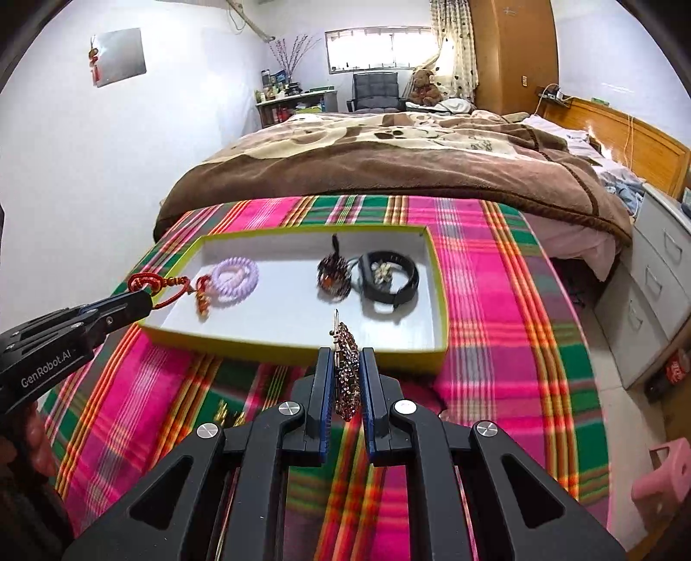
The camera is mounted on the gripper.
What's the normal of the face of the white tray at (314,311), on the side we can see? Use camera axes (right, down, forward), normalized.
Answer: (-0.11, -0.73, -0.68)
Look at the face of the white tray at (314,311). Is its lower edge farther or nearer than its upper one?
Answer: nearer
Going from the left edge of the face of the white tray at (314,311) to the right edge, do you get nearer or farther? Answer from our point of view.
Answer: nearer
